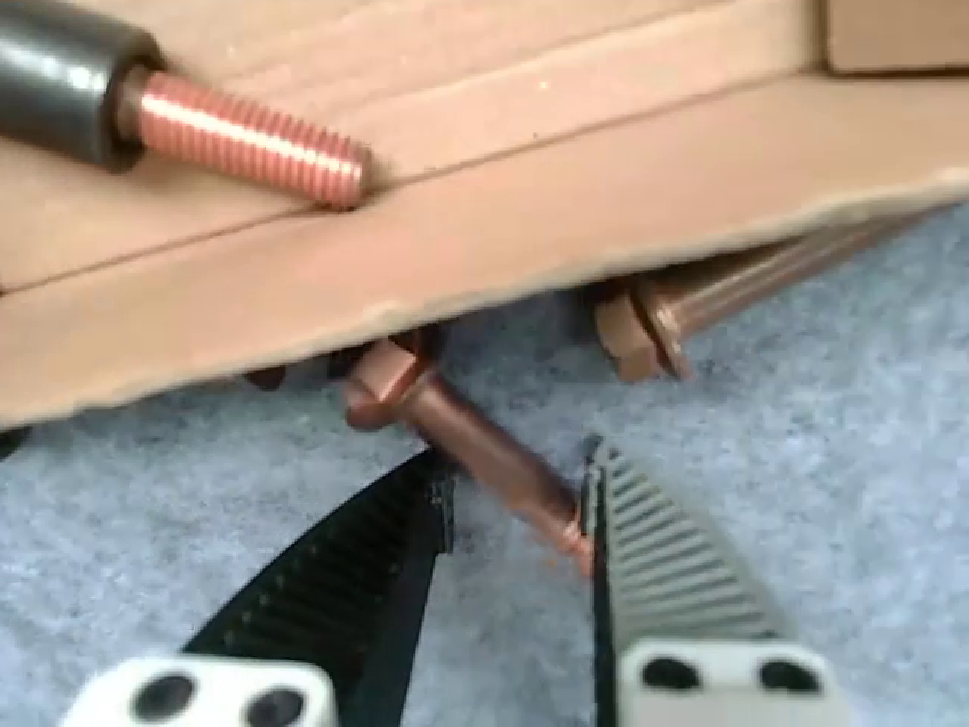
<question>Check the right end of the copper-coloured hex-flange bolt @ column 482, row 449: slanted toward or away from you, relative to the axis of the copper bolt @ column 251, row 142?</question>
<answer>Away</answer>
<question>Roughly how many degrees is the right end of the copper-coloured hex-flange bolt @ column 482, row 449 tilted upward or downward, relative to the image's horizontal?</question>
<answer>Down by 38 degrees</answer>
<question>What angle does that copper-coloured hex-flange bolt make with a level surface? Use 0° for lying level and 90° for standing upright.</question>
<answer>3 degrees</answer>
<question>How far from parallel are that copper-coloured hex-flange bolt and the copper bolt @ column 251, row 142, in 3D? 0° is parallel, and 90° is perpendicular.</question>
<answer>22 degrees</answer>
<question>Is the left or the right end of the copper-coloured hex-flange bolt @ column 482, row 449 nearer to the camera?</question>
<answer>Left</answer>
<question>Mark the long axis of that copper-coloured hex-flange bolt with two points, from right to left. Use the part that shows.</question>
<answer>column 607, row 547 and column 362, row 356</answer>
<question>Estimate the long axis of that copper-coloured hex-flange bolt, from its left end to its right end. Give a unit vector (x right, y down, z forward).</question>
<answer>(0.75, 0.62, 0.23)</answer>
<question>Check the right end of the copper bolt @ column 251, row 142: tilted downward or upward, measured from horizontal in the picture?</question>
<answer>Down</answer>
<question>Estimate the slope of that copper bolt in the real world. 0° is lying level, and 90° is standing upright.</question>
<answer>0 degrees</answer>
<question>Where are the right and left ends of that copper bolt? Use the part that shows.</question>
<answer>column 368, row 183 and column 119, row 96</answer>
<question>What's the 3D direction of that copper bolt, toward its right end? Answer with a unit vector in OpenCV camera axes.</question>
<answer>(0.95, 0.31, 0.11)</answer>
